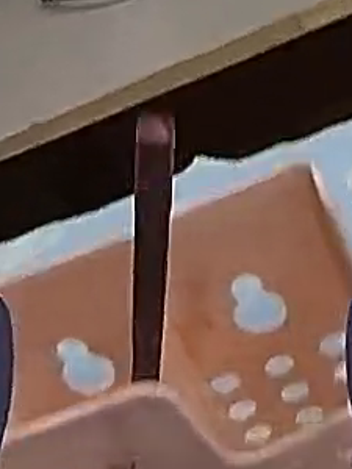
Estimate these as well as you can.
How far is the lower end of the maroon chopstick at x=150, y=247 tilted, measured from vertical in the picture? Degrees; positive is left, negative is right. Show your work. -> Ends: lower x=145, y=382; upper x=156, y=111
Result: 2
